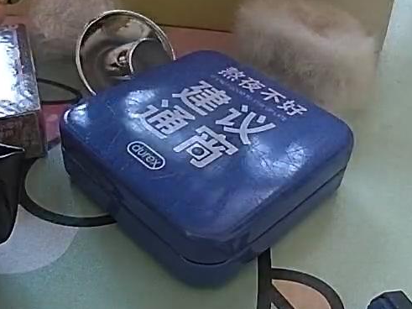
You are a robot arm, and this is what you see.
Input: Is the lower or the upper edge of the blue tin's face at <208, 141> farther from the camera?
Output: The upper edge.
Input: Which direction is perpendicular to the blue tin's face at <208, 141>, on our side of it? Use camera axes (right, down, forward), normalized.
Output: x=0.07, y=-0.73, z=-0.68
